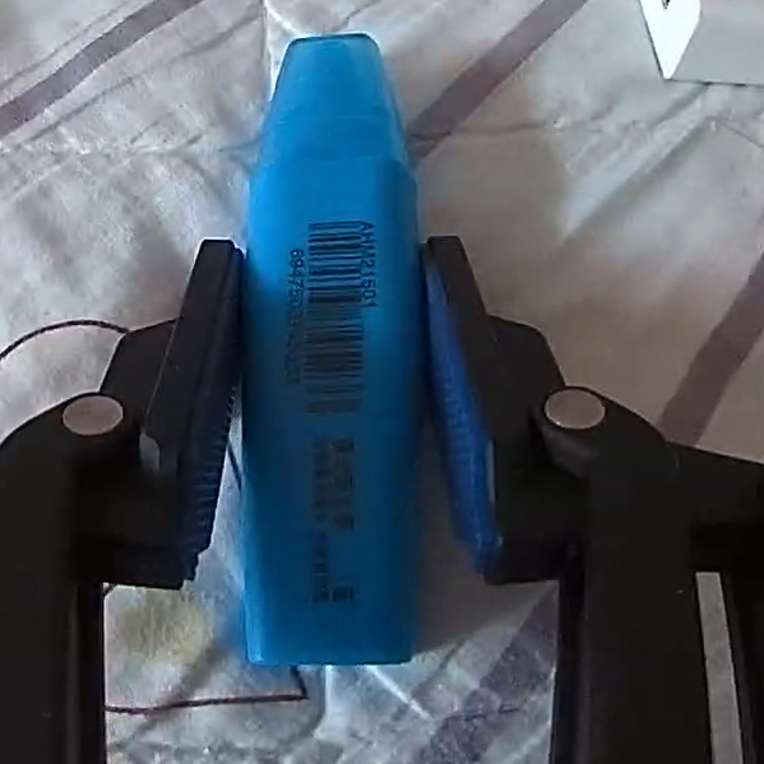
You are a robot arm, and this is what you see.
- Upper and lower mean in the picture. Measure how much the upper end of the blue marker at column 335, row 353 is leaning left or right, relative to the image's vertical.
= 0°.
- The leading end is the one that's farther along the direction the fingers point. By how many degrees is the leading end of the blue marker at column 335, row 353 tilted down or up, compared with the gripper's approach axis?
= 39° up.
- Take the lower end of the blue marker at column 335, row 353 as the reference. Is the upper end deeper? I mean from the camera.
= Yes.
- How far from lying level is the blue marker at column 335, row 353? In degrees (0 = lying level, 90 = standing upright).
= 8°.
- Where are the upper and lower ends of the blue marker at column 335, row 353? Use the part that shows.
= column 332, row 35 and column 336, row 666
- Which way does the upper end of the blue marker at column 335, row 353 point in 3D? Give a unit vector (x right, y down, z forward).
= [-0.03, -0.98, 0.21]
